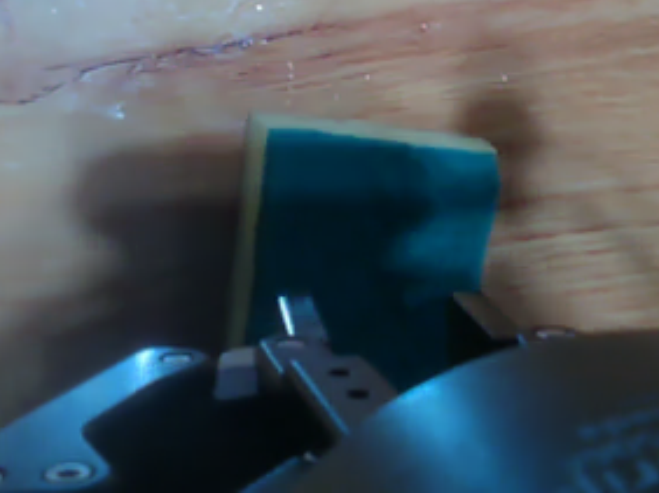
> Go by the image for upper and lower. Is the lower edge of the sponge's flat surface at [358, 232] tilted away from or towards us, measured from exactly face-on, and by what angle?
17 degrees away from us
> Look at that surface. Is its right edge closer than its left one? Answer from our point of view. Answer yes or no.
no
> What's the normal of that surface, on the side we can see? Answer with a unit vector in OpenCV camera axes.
x=0.18, y=0.30, z=-0.94
